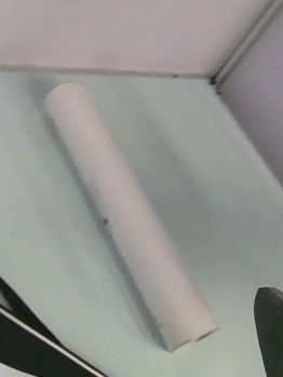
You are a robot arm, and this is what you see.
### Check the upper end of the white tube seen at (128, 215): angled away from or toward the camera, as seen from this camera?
away from the camera

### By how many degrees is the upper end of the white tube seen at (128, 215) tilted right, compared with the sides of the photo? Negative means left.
-28

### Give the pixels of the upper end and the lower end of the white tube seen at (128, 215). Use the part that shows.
(60, 85) and (195, 342)

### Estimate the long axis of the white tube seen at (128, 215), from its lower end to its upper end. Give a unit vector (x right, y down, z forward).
[-0.44, -0.80, 0.41]

